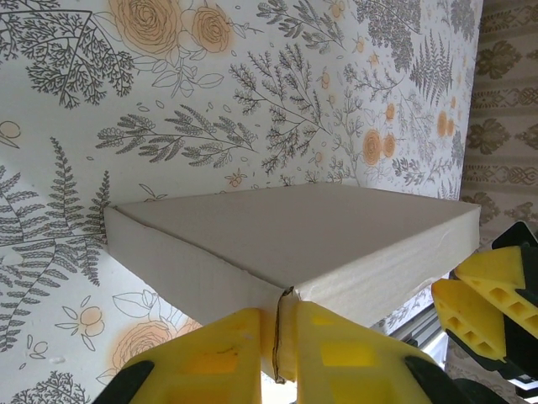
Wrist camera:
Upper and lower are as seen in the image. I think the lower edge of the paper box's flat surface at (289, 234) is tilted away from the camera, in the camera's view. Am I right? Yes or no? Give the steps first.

Normal (right, down, forward): (0.05, -0.98, -0.20)
Result: no

